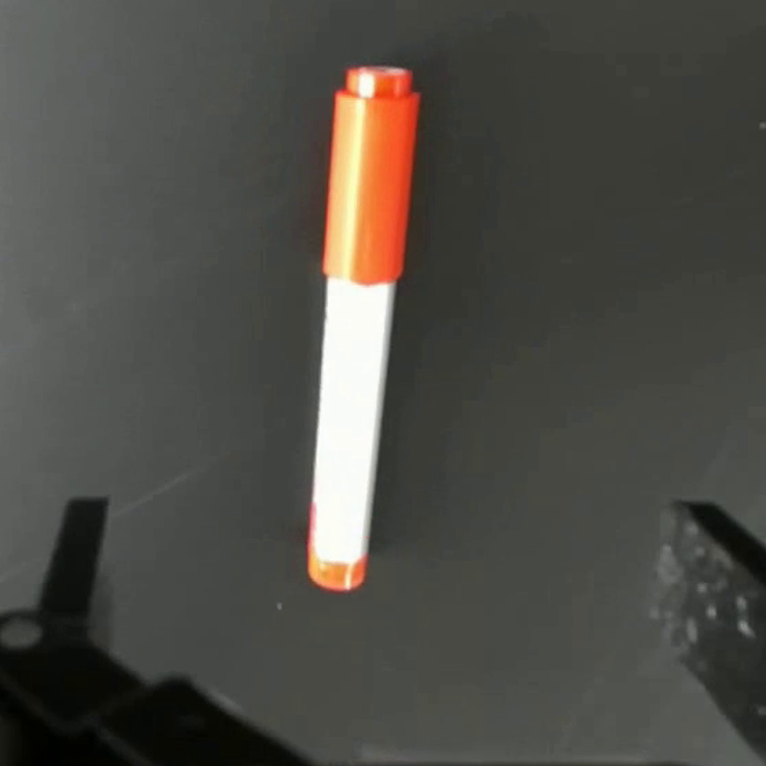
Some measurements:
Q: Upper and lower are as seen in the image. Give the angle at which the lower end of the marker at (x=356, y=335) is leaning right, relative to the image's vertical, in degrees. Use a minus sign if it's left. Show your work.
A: Ends: lower (x=334, y=590); upper (x=379, y=67)
Result: -5
